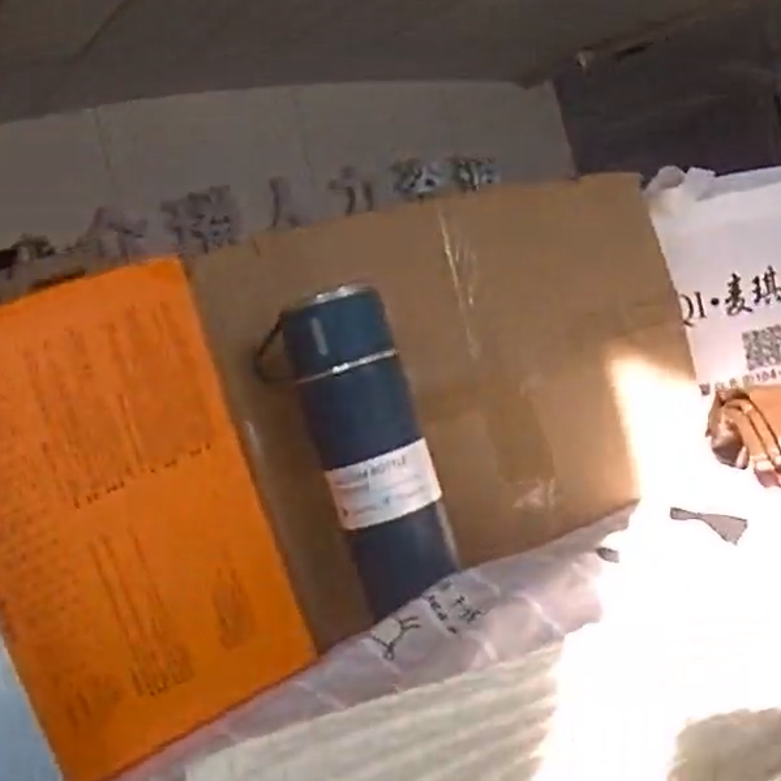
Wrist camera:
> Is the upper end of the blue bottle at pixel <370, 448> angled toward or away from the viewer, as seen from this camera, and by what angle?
5 degrees toward
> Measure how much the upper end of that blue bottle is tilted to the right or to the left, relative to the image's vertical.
16 degrees left
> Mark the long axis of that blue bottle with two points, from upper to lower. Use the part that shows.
<326, 291> and <418, 605>
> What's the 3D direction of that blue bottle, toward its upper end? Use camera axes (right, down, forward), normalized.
[-0.28, -0.96, -0.04]
